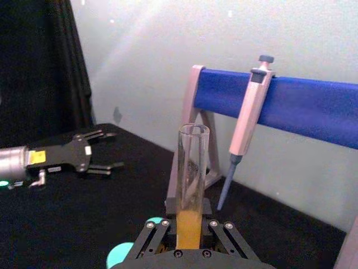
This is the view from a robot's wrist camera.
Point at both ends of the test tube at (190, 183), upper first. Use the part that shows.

(194, 123) and (187, 249)

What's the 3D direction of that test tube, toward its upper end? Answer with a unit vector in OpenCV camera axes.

(0.03, -0.93, -0.36)

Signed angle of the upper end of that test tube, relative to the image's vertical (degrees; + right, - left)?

3

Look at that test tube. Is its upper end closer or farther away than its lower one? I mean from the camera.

Closer

